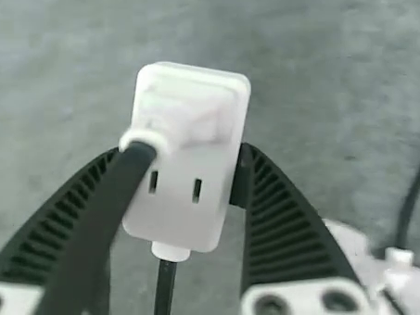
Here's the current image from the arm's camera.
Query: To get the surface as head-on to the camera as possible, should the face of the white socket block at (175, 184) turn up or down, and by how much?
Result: Turn it 23° up
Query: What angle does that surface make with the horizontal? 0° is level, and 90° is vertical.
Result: 17°
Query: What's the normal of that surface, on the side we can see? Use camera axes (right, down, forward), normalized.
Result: [-0.06, 0.33, -0.94]
